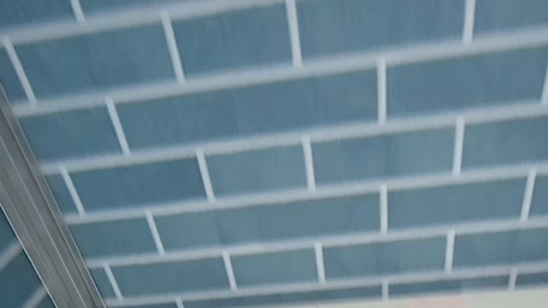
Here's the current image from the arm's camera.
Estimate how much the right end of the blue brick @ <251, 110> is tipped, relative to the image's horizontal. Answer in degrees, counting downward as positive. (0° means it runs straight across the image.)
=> -8
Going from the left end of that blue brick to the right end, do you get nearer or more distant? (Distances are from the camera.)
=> Nearer.
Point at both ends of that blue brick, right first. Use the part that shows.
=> <376, 93> and <122, 128>
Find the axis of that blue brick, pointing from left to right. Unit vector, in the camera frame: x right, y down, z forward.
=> x=0.97, y=-0.12, z=-0.21
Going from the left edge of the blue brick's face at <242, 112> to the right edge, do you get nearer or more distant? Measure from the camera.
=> Nearer.
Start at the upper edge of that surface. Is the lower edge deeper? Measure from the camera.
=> Yes.
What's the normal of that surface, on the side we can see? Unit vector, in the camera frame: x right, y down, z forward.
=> x=-0.17, y=0.27, z=-0.95
